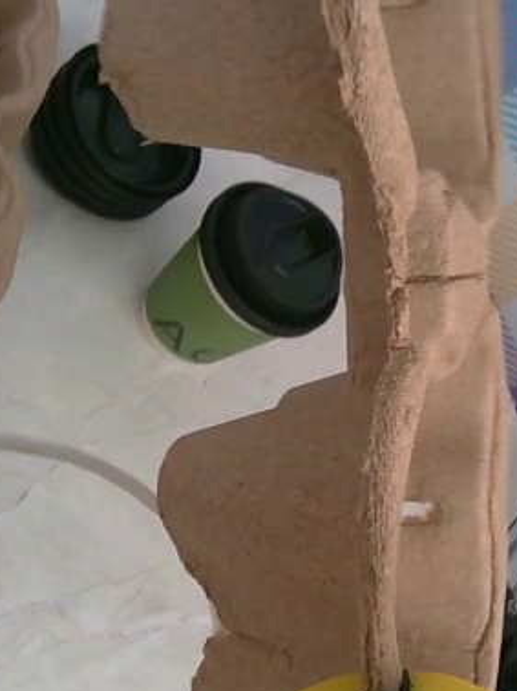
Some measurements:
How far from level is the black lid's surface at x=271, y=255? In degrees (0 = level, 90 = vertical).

1 degree

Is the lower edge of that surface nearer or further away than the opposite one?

nearer

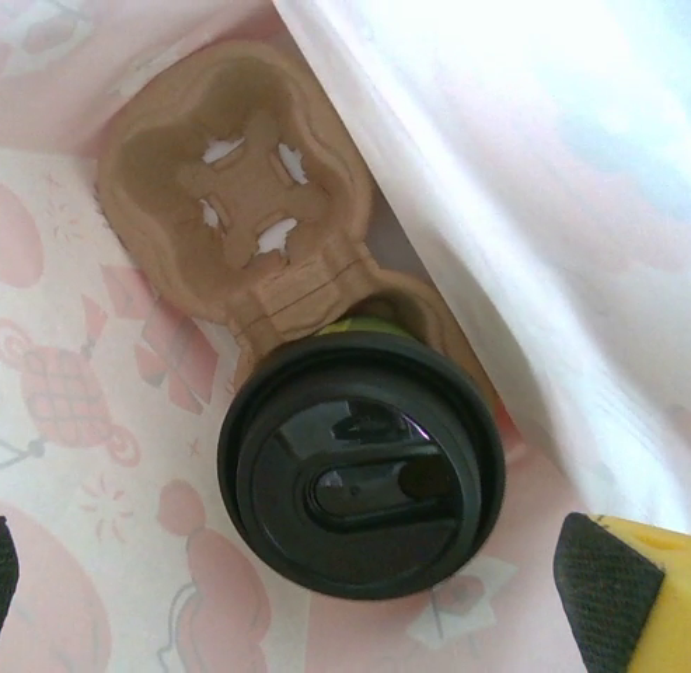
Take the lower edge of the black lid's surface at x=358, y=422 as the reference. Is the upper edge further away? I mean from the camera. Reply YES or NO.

NO

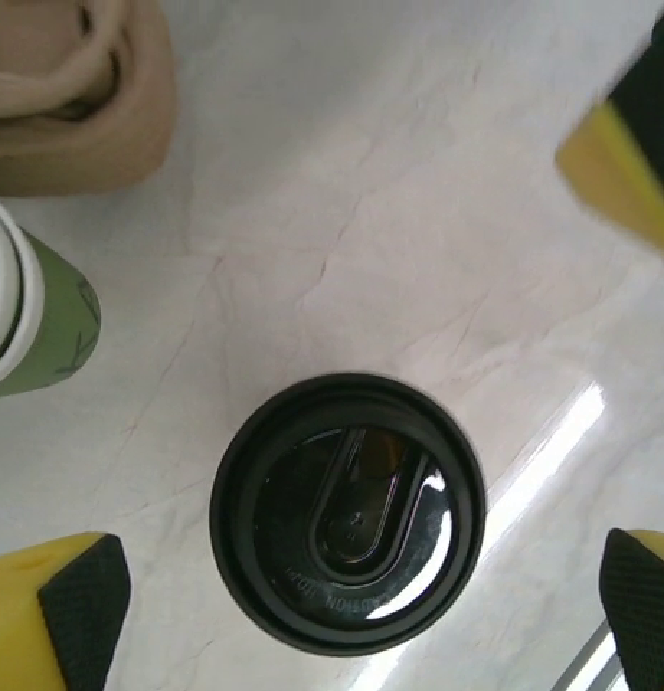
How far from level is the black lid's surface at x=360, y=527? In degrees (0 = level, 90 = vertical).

2 degrees

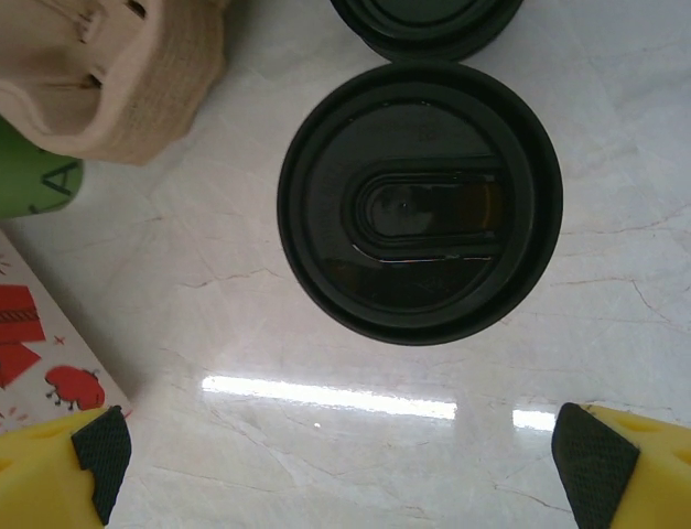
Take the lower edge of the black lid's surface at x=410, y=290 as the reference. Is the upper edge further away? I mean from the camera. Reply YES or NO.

NO

